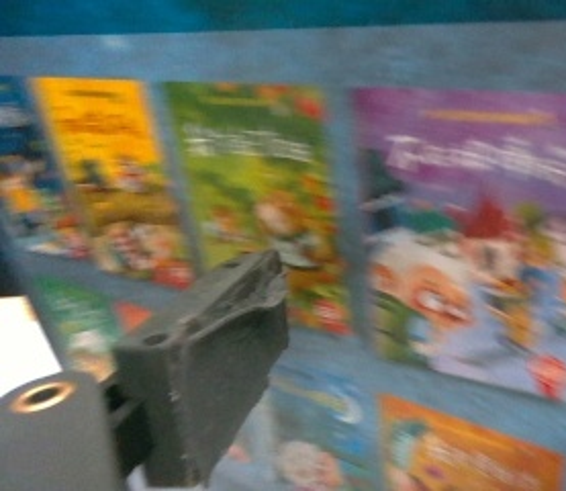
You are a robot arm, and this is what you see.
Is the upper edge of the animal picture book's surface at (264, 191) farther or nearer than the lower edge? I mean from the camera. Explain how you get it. Normal (right, down, forward): [-0.61, 0.37, -0.70]
Result: nearer
